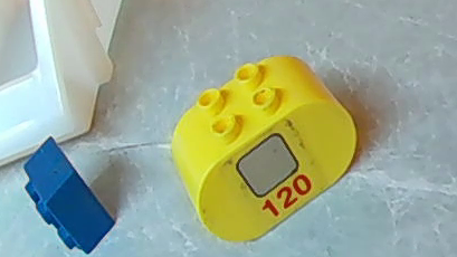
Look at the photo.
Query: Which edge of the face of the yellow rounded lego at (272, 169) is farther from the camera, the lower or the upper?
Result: lower
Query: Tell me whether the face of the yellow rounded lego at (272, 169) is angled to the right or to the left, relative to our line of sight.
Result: right
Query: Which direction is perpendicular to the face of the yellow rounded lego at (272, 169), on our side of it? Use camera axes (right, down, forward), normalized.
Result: x=0.34, y=0.49, z=-0.80
